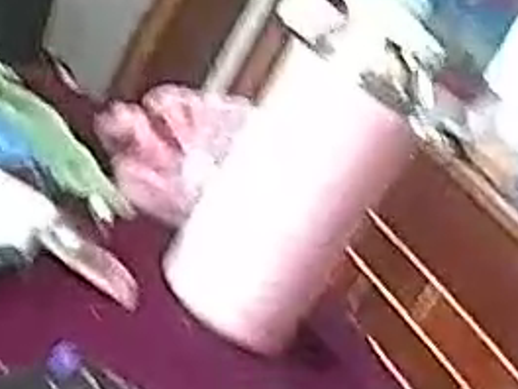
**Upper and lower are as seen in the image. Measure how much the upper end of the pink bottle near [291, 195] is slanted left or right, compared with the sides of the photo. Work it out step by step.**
Ends: upper [366, 62]; lower [212, 328]
Result: 30 degrees right.

